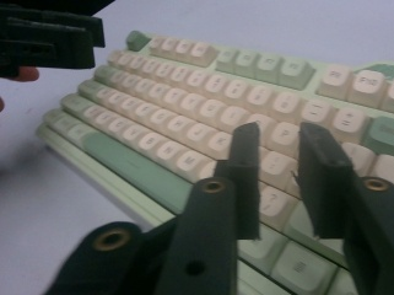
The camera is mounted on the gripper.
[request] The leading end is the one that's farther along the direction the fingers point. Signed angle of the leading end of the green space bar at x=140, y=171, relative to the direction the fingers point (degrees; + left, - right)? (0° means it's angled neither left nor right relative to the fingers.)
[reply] 54
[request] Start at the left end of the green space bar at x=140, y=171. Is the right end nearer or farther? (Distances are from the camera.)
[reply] Nearer.
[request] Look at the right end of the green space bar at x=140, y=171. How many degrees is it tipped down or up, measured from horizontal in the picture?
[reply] 33 degrees down.
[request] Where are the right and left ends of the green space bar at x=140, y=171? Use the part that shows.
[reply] x=187, y=202 and x=87, y=137
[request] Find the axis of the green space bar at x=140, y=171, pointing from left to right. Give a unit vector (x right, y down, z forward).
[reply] x=0.67, y=0.33, z=-0.67
